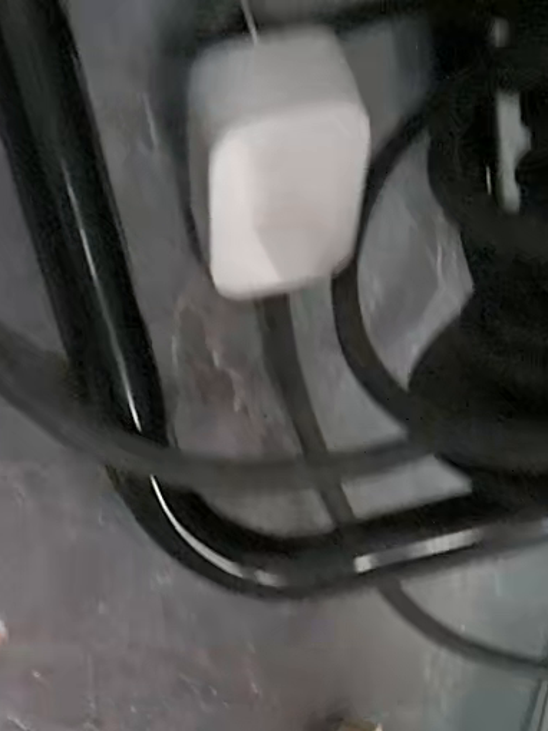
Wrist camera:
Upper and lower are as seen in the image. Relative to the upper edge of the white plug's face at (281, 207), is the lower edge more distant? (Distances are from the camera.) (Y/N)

Y

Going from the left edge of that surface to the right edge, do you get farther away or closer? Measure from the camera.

farther away

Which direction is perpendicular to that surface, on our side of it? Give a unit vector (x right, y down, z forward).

(0.23, 0.73, -0.64)

